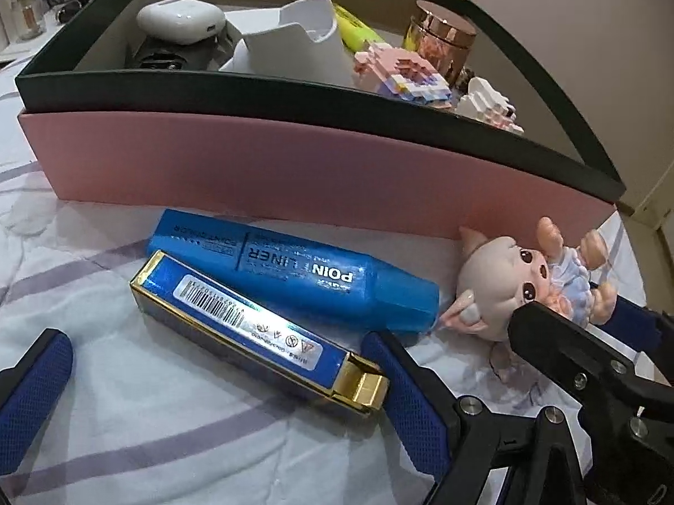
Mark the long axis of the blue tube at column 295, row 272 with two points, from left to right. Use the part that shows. column 154, row 226 and column 436, row 317
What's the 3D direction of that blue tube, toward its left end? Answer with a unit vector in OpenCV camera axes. (-0.94, -0.30, -0.16)
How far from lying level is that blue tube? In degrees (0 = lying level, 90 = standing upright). 1°
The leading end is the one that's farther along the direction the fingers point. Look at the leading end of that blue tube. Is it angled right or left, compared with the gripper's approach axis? left
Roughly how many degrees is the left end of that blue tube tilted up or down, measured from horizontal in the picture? 18° up
